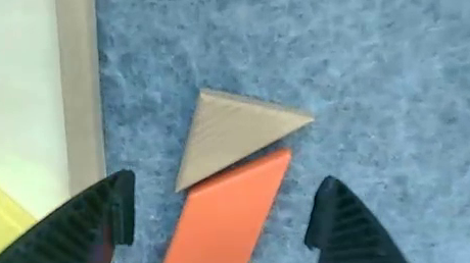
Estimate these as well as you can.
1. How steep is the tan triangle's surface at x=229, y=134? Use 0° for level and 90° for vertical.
6 degrees
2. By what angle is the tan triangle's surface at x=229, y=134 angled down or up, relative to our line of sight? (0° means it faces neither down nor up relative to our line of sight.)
22 degrees down
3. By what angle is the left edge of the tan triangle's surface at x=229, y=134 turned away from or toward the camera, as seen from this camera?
5 degrees toward
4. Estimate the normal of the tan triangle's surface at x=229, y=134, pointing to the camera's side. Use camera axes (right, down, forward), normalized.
[0.09, 0.36, -0.93]
